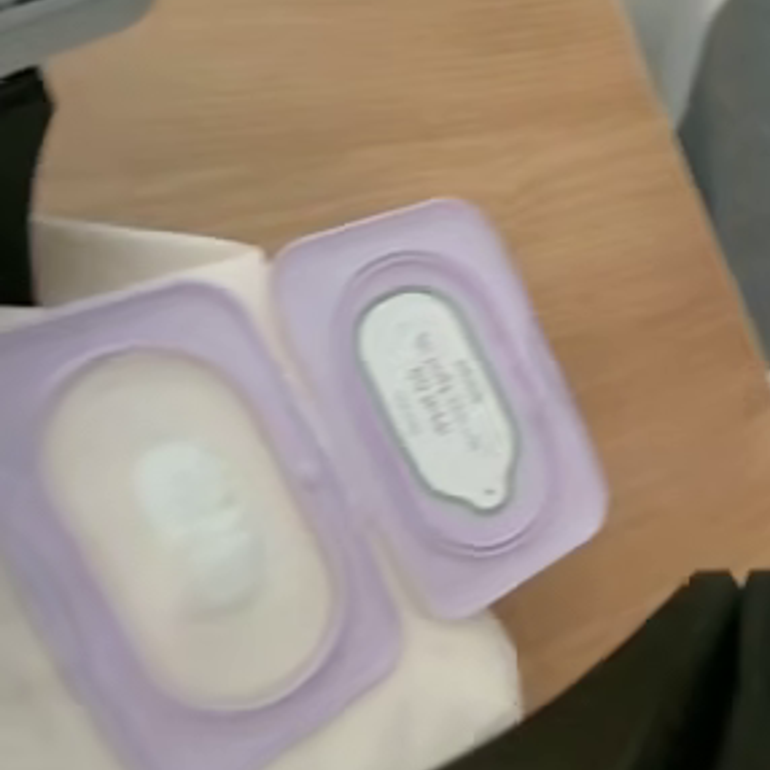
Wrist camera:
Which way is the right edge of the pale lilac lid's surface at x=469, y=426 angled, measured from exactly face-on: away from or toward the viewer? away from the viewer
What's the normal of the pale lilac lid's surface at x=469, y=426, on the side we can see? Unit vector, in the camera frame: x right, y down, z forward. x=0.40, y=-0.18, z=-0.90
